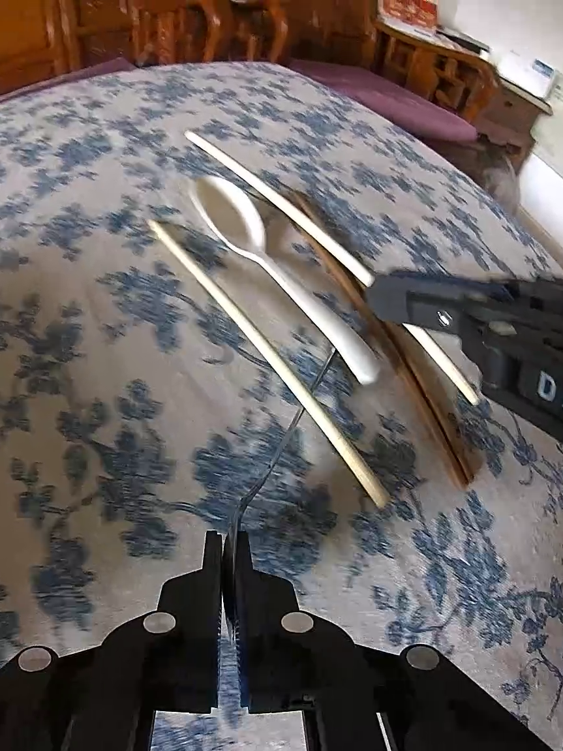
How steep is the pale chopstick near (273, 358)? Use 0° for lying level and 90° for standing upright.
1 degree
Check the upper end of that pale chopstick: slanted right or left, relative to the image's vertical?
left
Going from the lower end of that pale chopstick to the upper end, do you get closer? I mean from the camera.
no
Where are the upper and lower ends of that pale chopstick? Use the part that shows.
(149, 220) and (386, 504)
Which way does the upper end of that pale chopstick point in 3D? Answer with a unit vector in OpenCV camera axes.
x=-0.59, y=-0.72, z=0.37
